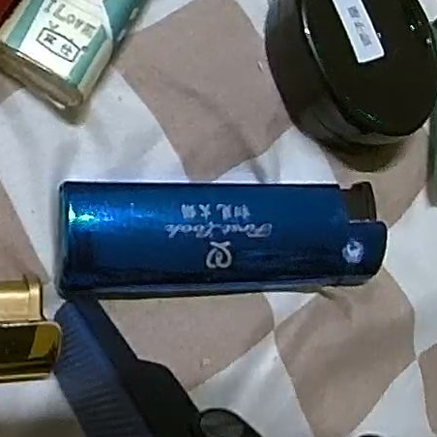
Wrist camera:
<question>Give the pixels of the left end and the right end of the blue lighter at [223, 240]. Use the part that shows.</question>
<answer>[55, 241] and [387, 234]</answer>
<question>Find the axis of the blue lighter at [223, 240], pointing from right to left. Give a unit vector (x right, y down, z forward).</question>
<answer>[-0.91, 0.00, -0.41]</answer>
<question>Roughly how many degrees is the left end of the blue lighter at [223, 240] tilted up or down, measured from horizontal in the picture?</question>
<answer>1 deg down</answer>
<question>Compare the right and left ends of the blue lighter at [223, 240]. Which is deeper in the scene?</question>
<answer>right</answer>
